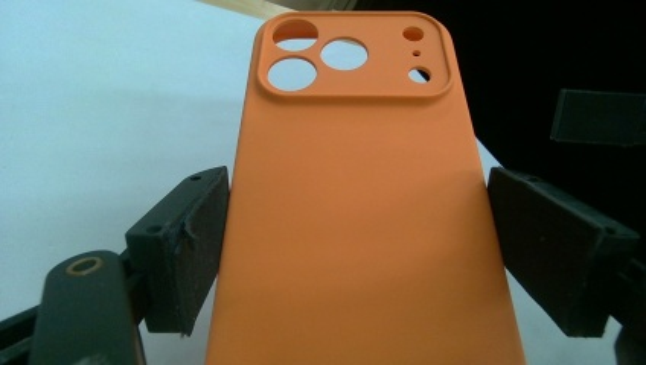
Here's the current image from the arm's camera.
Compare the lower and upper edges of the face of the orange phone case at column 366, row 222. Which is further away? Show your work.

Normal (right, down, forward): x=-0.03, y=-0.44, z=-0.90
Result: Upper.

